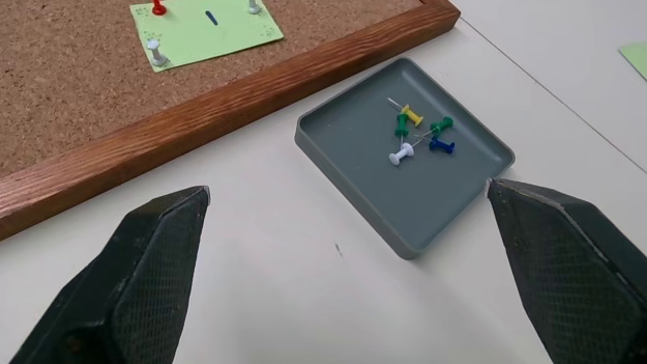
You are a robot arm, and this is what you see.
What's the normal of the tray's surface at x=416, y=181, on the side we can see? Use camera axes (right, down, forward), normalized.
(0.23, -0.42, -0.88)

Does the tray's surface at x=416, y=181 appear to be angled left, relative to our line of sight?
No.

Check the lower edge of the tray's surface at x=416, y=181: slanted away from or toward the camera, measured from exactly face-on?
Toward the camera.

